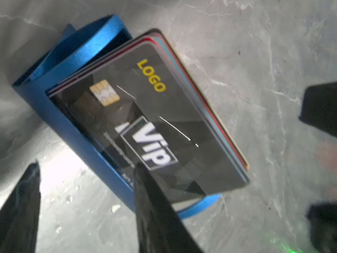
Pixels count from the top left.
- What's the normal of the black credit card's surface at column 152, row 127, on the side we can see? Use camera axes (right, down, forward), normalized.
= (0.09, 0.70, -0.70)
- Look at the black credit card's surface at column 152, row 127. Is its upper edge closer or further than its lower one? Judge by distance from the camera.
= closer
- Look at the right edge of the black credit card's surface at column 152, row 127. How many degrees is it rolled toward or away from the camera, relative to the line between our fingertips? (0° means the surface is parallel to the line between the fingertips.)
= toward by 8°
